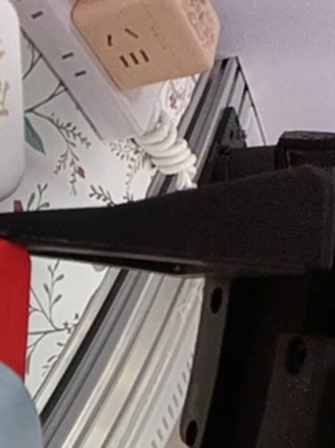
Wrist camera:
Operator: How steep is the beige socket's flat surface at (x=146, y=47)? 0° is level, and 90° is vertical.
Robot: 90°
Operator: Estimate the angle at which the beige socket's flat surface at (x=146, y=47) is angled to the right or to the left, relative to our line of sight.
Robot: 15° left
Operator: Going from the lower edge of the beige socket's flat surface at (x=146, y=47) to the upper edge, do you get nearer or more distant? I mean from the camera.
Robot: nearer
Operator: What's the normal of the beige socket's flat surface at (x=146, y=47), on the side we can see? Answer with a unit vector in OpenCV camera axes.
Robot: x=-0.26, y=0.73, z=-0.63
